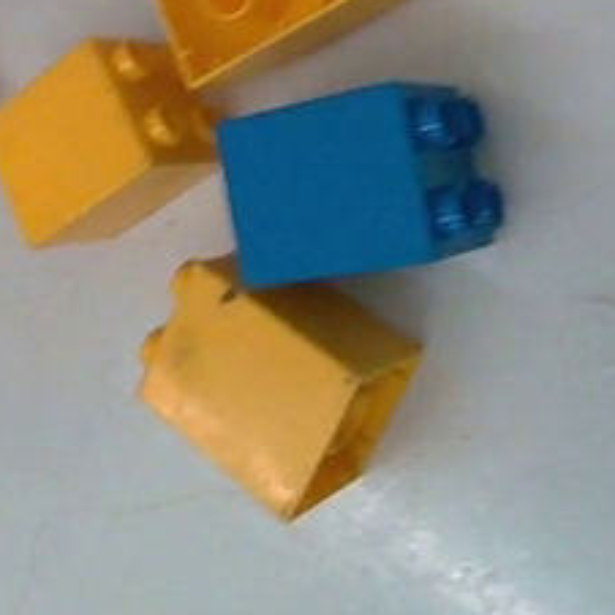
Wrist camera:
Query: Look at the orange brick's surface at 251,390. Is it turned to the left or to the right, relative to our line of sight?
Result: Left
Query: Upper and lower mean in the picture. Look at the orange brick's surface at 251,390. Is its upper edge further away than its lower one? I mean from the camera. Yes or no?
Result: No
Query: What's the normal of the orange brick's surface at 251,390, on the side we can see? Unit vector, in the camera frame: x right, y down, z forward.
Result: [-0.43, 0.13, -0.89]
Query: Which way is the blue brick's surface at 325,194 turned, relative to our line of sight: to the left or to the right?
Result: Left
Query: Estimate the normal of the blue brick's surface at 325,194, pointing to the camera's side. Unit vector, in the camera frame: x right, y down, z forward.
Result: [-0.43, 0.15, -0.89]
